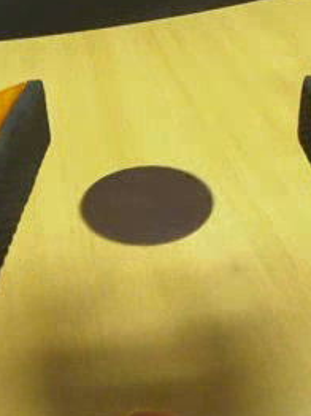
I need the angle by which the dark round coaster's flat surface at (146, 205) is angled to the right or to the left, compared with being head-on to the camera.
8 deg to the left

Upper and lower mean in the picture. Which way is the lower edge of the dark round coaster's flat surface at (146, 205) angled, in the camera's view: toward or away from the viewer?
toward the viewer

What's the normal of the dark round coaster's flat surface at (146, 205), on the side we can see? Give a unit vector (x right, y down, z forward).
(-0.11, -0.60, -0.79)

